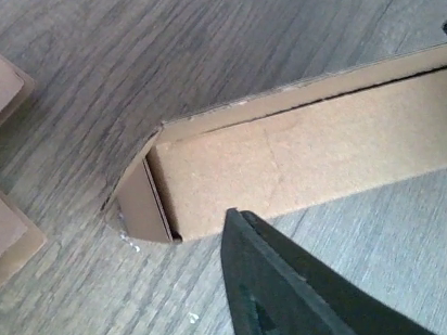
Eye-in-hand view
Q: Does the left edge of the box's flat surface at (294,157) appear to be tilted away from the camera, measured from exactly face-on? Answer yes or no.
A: No.
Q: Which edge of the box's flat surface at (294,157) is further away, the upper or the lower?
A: The upper edge.
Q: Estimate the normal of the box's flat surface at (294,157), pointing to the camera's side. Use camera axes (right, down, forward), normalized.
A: [0.29, -0.12, -0.95]
